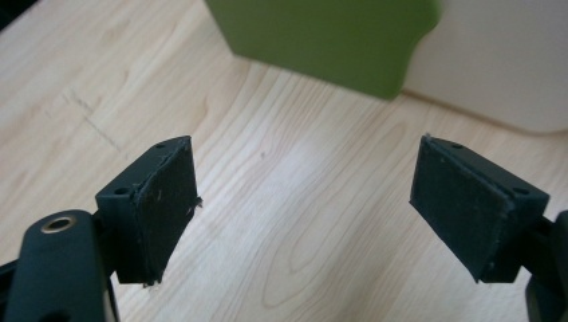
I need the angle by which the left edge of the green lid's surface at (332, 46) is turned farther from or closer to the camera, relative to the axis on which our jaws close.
Farther by 31°.
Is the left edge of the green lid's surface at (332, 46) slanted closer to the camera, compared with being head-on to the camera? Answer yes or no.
No.
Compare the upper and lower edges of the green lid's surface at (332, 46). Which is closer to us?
Upper.
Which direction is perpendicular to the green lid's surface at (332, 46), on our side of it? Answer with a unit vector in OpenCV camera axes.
x=-0.51, y=0.81, z=-0.29
